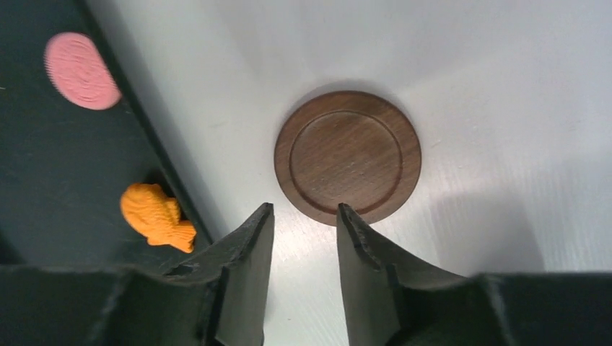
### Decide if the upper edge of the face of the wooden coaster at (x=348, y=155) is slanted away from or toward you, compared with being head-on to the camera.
toward

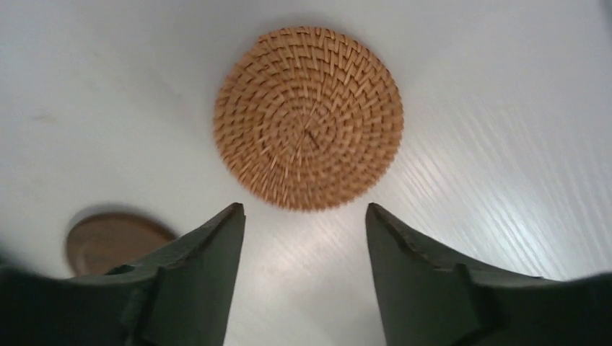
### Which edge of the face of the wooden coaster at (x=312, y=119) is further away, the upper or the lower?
lower

